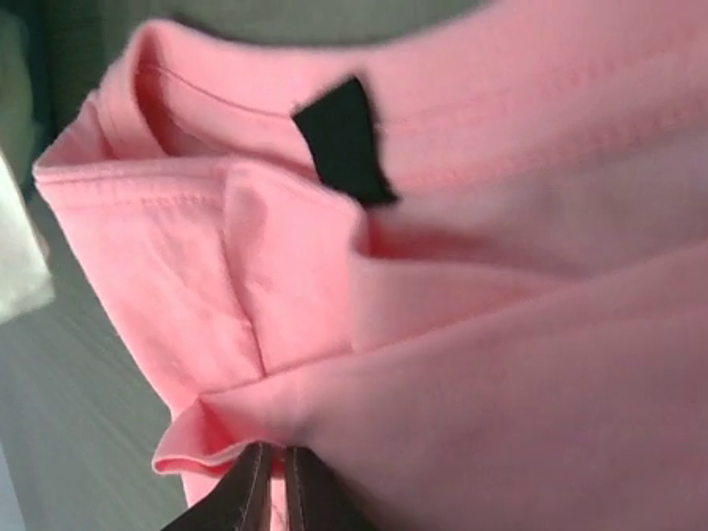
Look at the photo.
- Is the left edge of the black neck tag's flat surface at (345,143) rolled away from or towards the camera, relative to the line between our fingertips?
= Away
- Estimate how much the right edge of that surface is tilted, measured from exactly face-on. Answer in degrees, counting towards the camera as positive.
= 43
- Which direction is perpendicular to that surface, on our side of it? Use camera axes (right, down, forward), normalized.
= x=-0.66, y=0.22, z=-0.72
